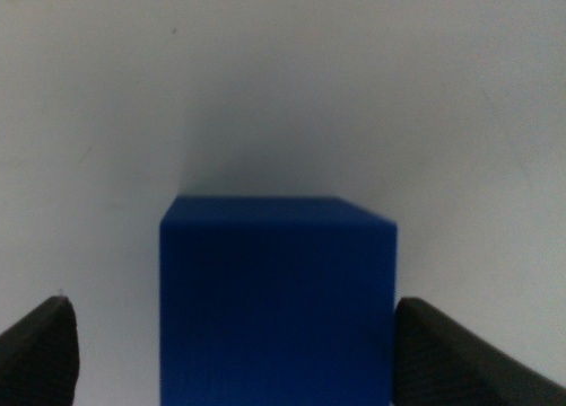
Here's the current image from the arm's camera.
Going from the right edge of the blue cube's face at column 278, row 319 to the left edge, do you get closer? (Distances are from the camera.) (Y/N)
Y
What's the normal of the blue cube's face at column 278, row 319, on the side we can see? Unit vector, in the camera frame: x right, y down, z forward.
(0.16, 0.06, -0.99)
